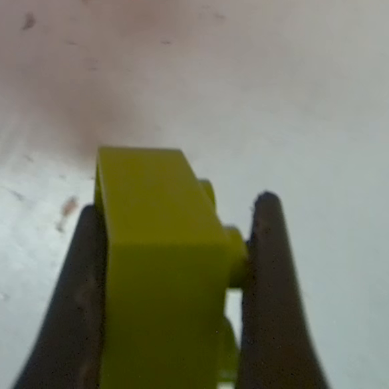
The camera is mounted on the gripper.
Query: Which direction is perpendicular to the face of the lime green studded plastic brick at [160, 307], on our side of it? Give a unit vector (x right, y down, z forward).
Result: x=0.22, y=0.42, z=-0.88
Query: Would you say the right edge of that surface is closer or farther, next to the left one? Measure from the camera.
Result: farther
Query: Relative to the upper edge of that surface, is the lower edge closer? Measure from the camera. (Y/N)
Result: N
